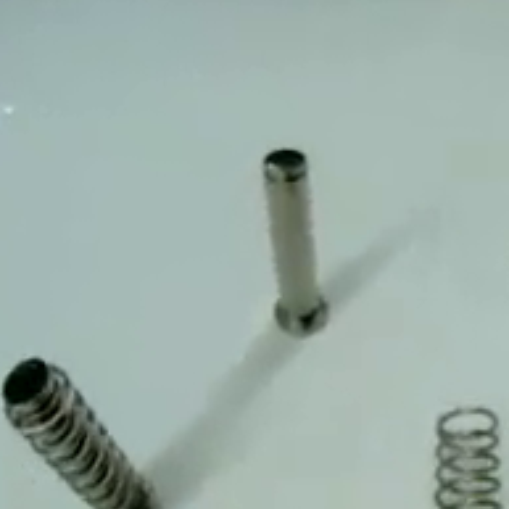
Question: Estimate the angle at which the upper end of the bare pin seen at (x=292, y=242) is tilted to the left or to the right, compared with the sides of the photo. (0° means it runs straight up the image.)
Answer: To the left by 6°

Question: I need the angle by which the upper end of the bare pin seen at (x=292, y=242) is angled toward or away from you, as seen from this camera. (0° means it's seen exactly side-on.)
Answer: Toward me by 43°

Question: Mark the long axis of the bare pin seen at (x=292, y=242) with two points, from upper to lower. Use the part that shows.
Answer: (x=284, y=148) and (x=303, y=335)

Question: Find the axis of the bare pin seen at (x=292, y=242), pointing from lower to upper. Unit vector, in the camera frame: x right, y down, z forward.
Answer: (-0.13, -0.73, -0.67)

